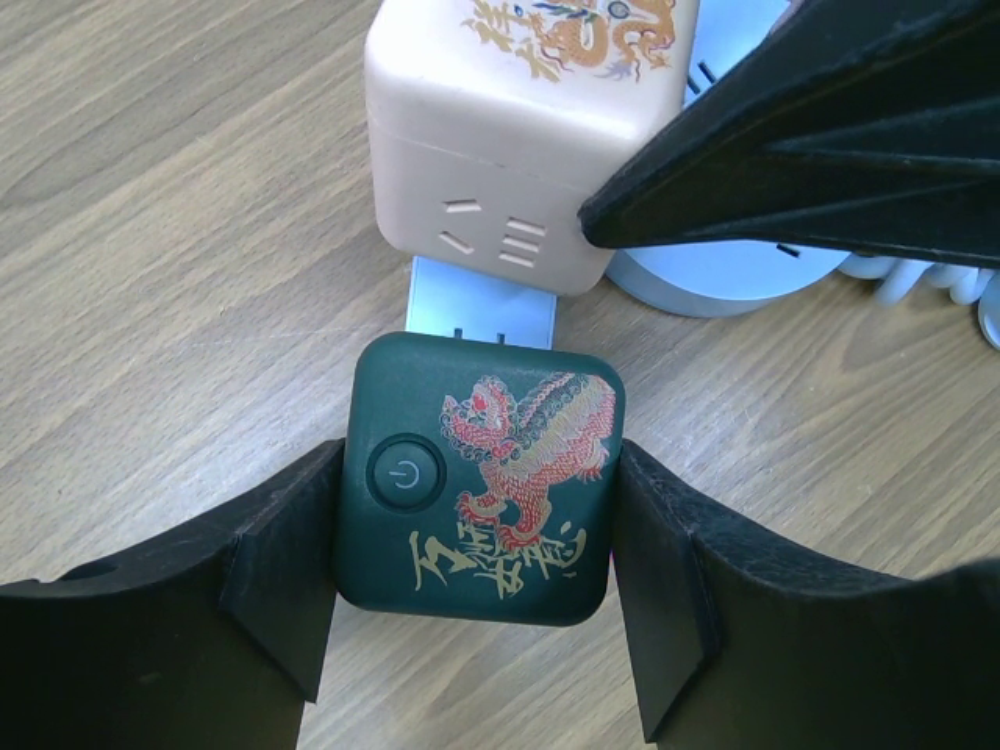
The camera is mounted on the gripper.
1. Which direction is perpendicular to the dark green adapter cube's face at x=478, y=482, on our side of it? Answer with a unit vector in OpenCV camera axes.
(0.08, -0.07, -0.99)
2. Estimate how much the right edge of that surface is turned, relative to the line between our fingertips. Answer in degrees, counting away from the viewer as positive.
5
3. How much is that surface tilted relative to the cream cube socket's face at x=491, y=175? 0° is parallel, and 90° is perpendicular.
67 degrees
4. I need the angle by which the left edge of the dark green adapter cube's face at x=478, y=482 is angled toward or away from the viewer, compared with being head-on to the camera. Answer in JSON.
{"direction": "toward", "degrees": 3}
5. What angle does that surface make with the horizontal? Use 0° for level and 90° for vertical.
1 degree
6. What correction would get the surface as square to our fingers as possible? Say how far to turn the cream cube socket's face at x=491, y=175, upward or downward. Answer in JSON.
{"turn": "up", "degrees": 10}
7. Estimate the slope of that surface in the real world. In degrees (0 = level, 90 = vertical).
66 degrees
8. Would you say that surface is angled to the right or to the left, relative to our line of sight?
left
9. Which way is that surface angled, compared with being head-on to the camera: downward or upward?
down
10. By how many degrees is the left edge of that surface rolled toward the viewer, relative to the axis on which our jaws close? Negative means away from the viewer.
-13
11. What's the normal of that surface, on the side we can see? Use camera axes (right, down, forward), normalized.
(-0.22, 0.85, -0.48)
